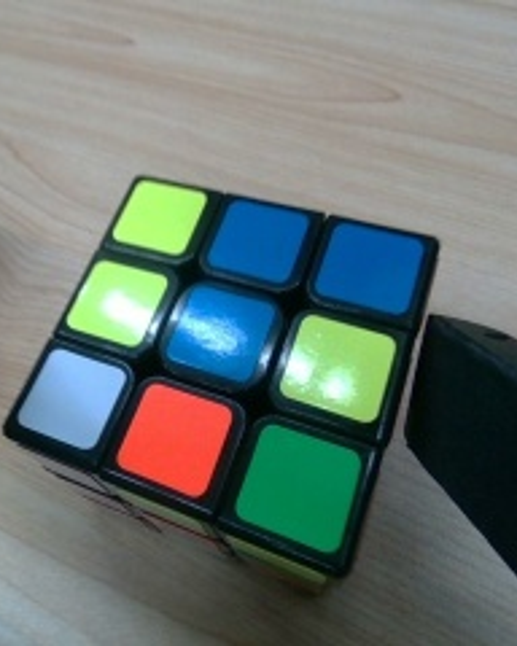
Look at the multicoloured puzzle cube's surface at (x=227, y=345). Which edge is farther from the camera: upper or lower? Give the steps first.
Normal (right, down, forward): [-0.01, -0.40, -0.92]
Result: upper
